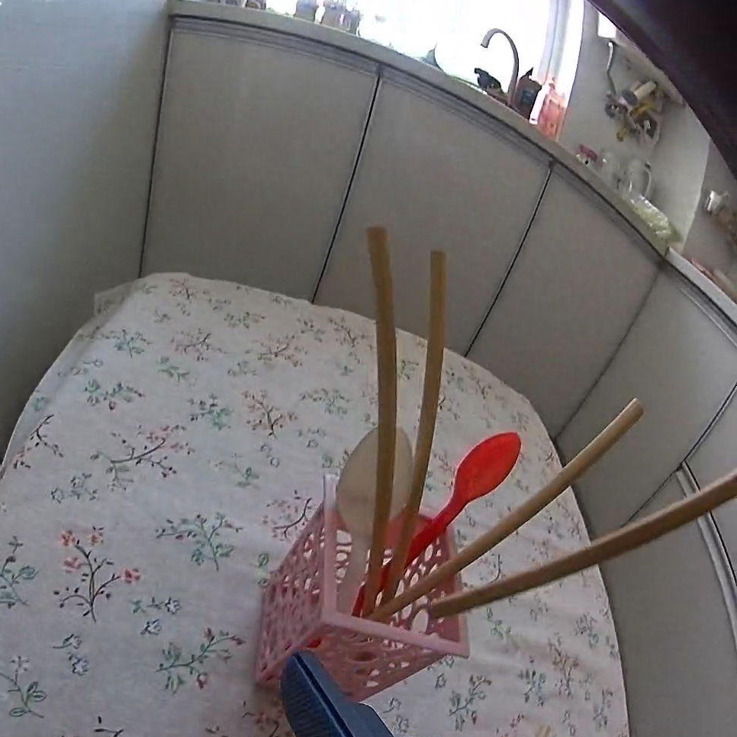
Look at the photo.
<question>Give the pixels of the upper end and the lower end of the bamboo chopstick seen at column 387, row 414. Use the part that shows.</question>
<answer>column 376, row 227 and column 370, row 602</answer>
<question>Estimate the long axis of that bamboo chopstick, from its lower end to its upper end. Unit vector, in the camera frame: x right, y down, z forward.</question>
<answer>x=0.01, y=-0.98, z=-0.21</answer>
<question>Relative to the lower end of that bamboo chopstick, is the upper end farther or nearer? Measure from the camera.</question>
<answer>Nearer</answer>
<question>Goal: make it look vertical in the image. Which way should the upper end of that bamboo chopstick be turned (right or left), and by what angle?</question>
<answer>Turn it left by 1 deg</answer>
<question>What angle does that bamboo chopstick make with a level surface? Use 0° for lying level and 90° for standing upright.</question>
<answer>60 deg</answer>
